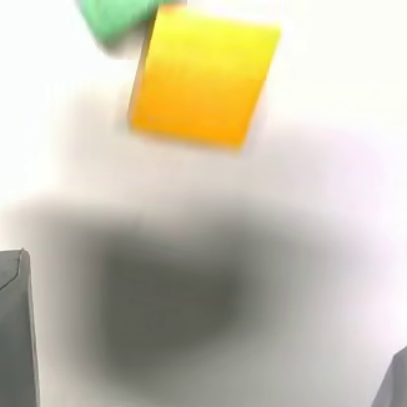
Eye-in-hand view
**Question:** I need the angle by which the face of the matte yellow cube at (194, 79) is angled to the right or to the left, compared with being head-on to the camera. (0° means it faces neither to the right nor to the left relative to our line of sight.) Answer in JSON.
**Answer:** {"direction": "right", "degrees": 7}

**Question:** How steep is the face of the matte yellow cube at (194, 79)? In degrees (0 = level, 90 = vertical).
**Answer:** 2 degrees

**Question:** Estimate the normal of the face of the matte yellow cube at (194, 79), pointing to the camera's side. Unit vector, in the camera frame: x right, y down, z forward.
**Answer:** (0.13, 0.31, -0.94)

